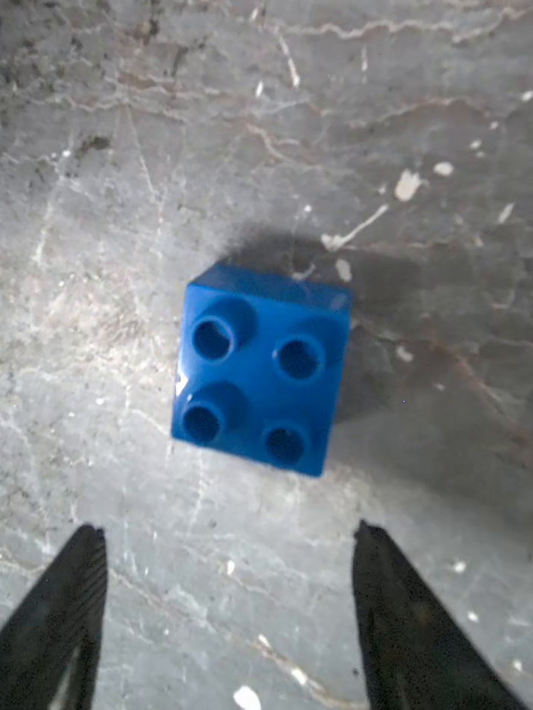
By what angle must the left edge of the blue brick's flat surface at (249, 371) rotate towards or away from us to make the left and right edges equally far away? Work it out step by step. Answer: Normal (right, down, forward): (-0.15, 0.21, -0.96)
Result: Turn it towards us by 11°.
